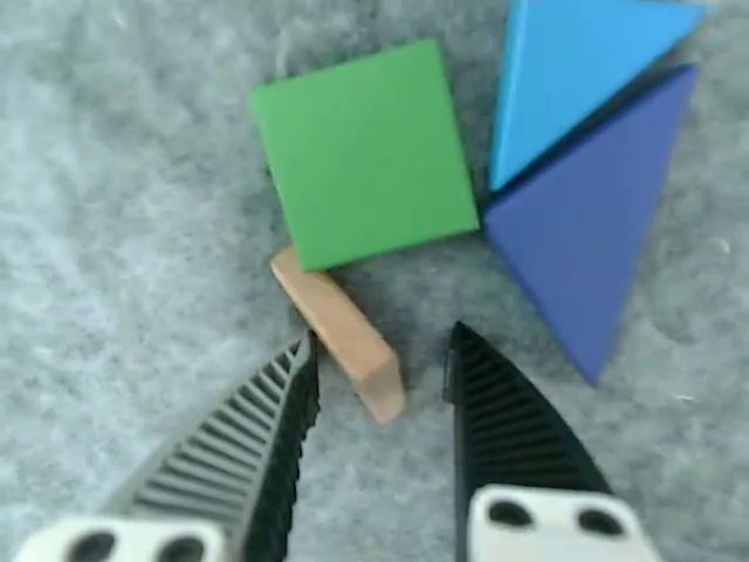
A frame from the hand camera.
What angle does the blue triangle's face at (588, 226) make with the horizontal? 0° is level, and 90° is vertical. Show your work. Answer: Normal (right, down, forward): [0.01, 0.31, -0.95]
Up: [0.03, 0.31, -0.95]
Result: 1 degree
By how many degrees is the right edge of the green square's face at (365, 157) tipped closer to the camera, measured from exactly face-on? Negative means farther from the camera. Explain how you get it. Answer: Normal (right, down, forward): [-0.01, 0.31, -0.95]
Result: 1
